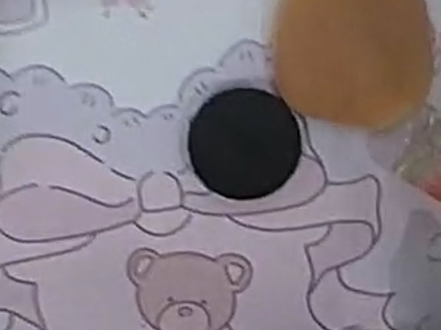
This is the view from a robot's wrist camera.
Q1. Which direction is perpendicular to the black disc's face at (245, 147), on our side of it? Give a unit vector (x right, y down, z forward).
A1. x=0.08, y=-0.09, z=-0.99

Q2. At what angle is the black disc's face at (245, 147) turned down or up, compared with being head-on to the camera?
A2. 7° up

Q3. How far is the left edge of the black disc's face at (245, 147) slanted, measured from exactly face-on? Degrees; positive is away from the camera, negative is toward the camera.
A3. -7

